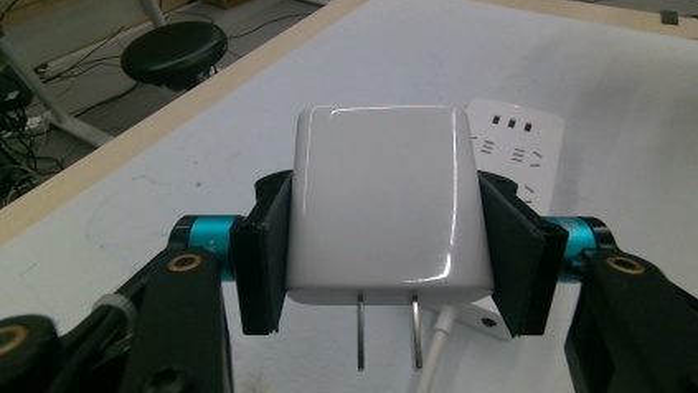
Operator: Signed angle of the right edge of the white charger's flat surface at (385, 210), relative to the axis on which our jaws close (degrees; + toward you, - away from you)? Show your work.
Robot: Normal (right, down, forward): x=-0.05, y=-0.39, z=-0.92
Line between the fingertips: x=1.00, y=0.00, z=0.00
Result: 3
